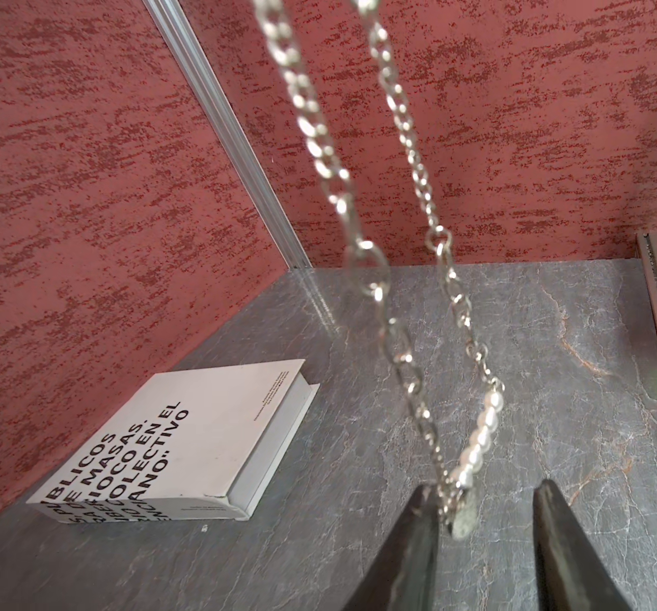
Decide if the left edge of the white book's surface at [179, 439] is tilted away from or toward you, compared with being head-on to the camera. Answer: away
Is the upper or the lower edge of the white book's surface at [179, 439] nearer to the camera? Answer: lower
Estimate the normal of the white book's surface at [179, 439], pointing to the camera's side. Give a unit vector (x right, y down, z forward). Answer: (-0.41, -0.78, -0.47)
